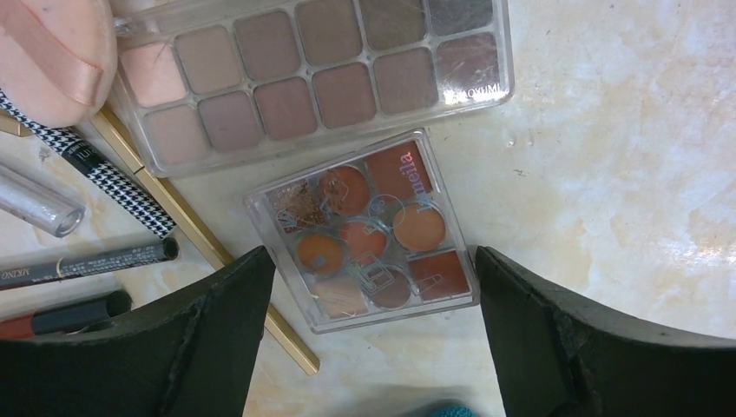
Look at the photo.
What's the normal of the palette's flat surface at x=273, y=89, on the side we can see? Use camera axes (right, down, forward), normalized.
(-0.08, 0.34, -0.94)
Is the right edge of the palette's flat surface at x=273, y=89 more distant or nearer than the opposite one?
nearer
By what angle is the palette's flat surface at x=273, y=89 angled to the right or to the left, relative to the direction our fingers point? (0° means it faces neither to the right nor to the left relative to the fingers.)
5 degrees to the left
